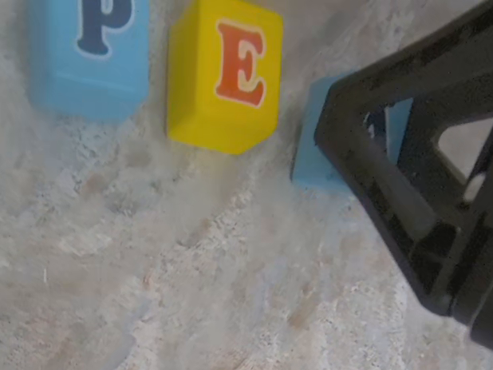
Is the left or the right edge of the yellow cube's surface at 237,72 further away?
the right edge
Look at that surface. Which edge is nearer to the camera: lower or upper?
the lower edge
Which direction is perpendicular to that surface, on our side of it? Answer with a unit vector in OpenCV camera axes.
[0.55, -0.23, -0.81]
